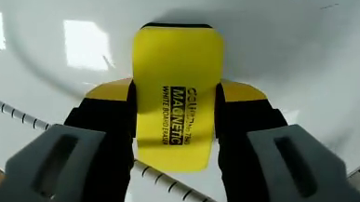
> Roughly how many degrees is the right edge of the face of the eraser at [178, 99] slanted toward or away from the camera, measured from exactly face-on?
0 deg.
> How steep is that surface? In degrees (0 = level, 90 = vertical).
7 deg.
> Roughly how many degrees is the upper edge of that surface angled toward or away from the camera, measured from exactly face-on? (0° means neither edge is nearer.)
Toward by 23 deg.
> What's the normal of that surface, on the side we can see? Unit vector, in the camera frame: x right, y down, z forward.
(0.01, 0.39, -0.92)
